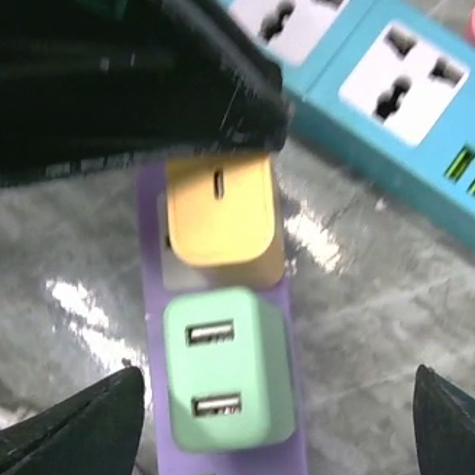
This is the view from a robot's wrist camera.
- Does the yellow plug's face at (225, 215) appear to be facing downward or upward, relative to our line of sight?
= upward
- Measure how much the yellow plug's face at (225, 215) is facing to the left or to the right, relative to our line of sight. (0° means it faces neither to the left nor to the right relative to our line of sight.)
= to the left by 15°
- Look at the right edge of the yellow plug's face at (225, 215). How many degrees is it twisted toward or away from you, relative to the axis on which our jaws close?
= toward me by 7°
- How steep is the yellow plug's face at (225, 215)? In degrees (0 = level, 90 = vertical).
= 7°
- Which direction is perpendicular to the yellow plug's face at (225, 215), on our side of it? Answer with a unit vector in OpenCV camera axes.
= (-0.23, -0.14, -0.96)
